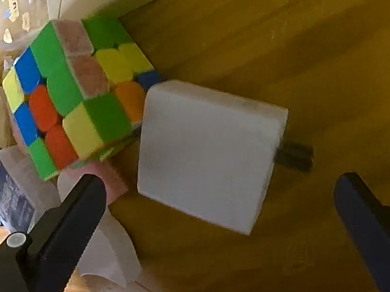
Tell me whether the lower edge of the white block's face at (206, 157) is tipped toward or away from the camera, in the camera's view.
Away from the camera
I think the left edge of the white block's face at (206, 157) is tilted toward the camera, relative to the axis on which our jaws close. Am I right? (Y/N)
N
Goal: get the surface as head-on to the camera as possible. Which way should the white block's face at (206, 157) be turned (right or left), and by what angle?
Turn it right by 20°
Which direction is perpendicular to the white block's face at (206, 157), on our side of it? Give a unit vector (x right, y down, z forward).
x=-0.35, y=0.29, z=-0.89
